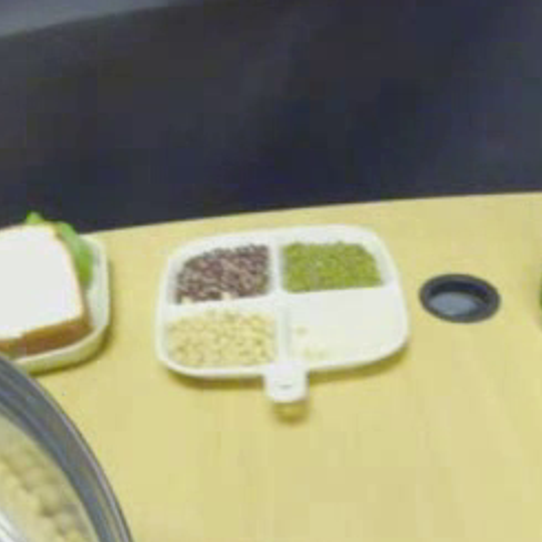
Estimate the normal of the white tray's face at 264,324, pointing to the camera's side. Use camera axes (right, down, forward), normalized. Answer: [-0.13, -0.82, -0.56]
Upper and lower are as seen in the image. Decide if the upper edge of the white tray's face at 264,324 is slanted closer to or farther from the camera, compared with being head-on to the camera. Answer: Farther.
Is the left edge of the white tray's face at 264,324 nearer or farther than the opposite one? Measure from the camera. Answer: Farther.
